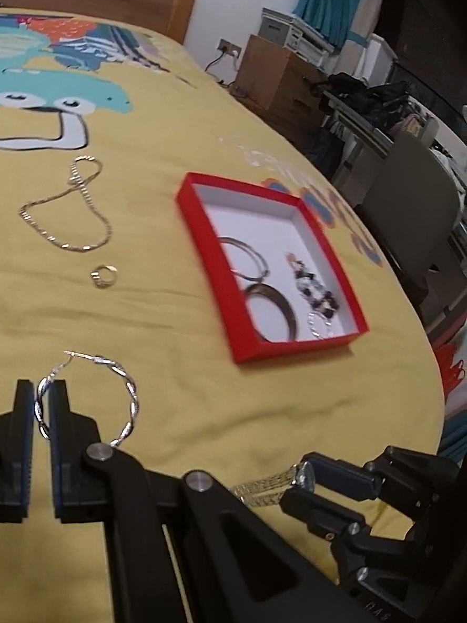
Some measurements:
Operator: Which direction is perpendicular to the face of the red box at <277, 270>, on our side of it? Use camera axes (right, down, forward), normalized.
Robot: [0.54, -0.50, -0.68]
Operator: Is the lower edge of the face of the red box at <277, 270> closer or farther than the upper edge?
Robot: closer
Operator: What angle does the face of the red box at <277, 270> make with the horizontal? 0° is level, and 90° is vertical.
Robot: 1 degree
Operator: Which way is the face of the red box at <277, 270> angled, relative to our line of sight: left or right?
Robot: right
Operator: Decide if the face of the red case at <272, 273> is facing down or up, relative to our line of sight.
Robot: up
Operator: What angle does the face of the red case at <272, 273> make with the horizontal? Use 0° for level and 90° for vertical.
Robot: 1 degree
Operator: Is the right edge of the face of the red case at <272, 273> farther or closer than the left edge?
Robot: farther
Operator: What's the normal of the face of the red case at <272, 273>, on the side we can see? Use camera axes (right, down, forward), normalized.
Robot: [0.54, -0.50, -0.68]
